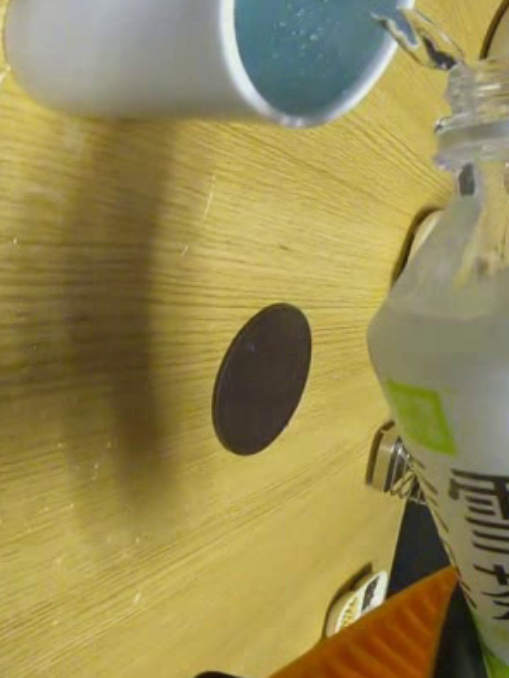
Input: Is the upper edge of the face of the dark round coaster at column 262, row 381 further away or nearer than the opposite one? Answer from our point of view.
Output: nearer
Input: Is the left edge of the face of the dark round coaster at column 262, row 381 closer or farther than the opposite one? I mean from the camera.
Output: closer
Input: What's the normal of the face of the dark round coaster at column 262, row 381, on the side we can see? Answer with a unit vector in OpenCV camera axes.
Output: [0.78, 0.26, -0.57]
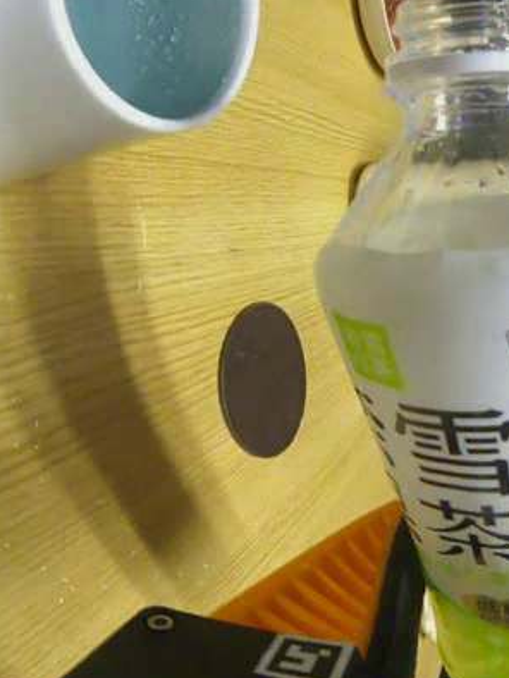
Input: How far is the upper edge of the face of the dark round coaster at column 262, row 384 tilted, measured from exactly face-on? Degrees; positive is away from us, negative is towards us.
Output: 0
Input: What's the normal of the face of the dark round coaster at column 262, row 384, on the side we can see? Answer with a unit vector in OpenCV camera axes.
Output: [0.82, -0.04, -0.58]
